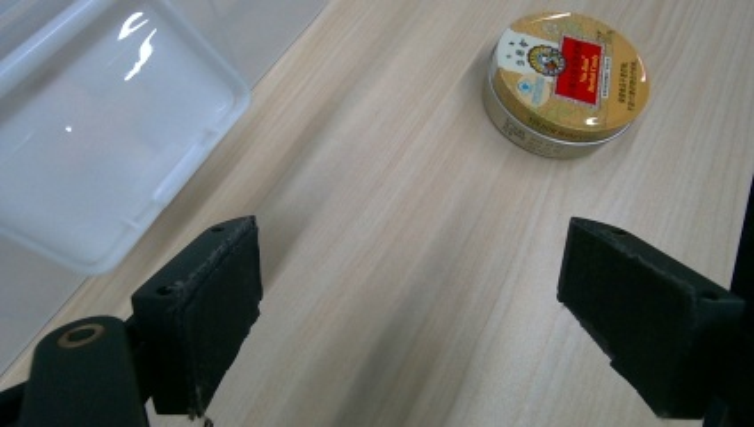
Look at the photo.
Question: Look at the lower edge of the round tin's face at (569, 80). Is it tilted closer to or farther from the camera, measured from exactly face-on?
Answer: Closer to the camera

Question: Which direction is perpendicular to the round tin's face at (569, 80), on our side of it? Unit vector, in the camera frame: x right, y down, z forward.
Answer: [0.05, -0.38, -0.92]

